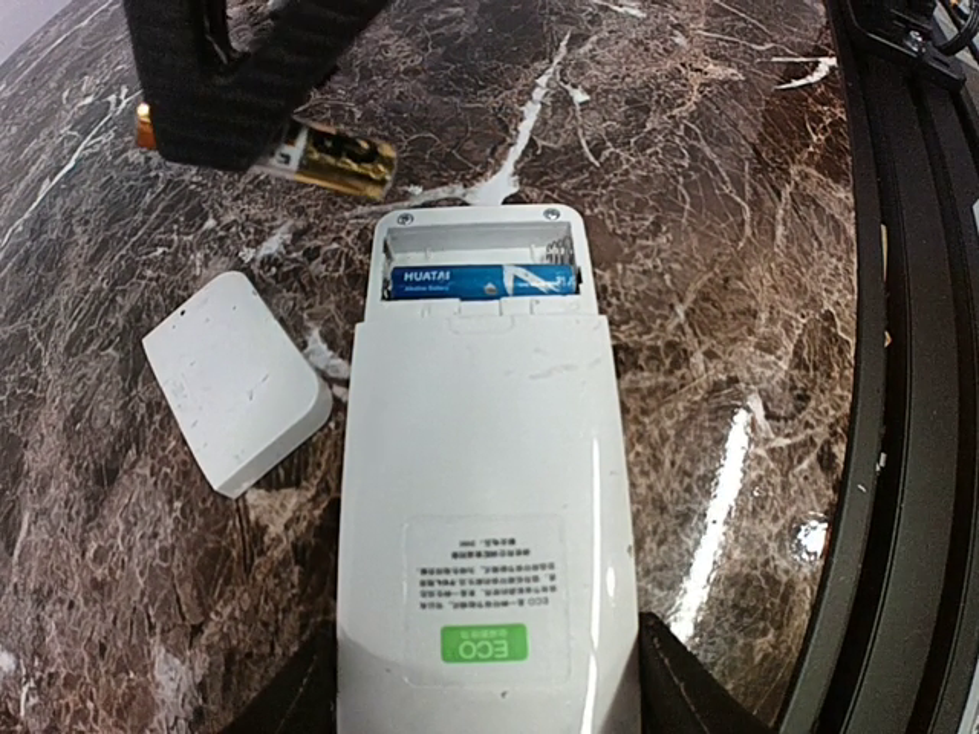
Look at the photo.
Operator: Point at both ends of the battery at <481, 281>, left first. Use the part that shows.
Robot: <387, 285> and <576, 279>
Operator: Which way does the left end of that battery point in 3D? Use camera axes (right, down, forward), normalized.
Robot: [-1.00, 0.03, 0.01]
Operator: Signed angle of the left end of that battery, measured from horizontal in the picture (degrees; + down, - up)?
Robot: 2
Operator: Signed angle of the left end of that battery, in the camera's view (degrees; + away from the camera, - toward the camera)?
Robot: 1
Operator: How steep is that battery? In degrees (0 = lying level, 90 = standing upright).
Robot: 3 degrees.
